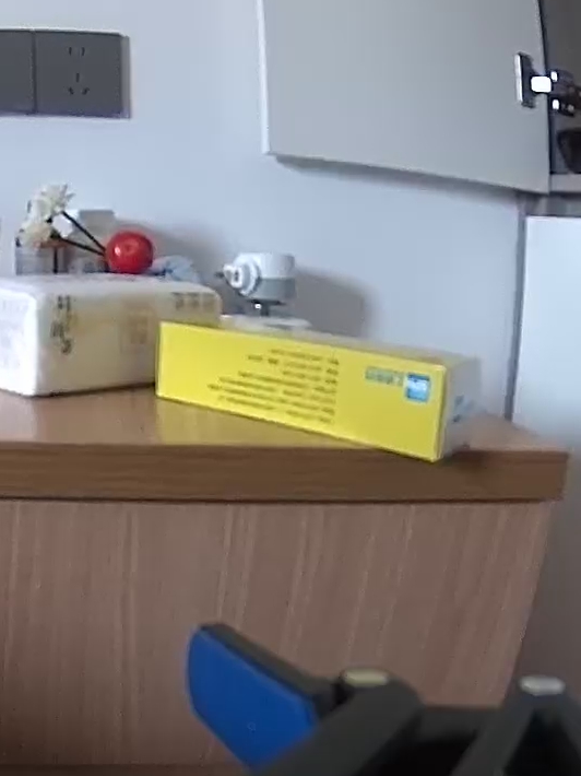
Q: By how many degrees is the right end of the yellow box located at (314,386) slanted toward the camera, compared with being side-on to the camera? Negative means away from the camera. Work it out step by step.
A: Ends: right (470,426); left (155,349)
Axis, left to right (right, down, forward): (0.85, 0.20, -0.48)
Result: 28
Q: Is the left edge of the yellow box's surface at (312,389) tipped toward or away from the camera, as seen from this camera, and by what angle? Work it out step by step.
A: Normal (right, down, forward): (-0.51, 0.11, -0.85)
Result: 29° away from the camera
